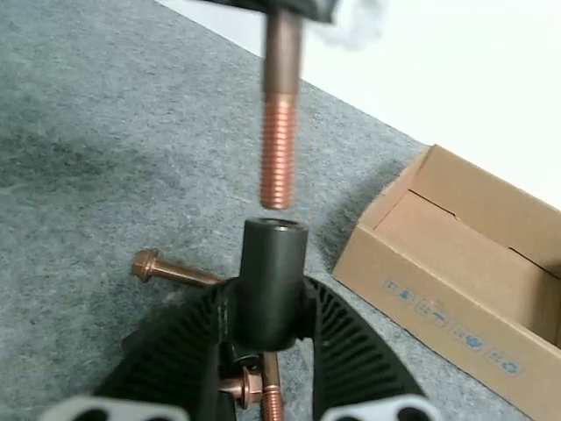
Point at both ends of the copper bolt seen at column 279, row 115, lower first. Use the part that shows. column 274, row 209 and column 285, row 9
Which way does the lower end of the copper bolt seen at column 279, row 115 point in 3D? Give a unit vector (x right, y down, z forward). [-0.06, 0.95, 0.29]
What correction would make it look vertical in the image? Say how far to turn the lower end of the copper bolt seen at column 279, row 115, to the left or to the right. turn it to the right by 3°
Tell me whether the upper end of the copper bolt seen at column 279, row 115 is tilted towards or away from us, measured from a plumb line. away from us
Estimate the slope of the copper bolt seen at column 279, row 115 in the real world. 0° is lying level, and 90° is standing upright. 63°
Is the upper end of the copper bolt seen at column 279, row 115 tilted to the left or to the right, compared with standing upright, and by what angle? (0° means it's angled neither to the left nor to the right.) to the left by 13°
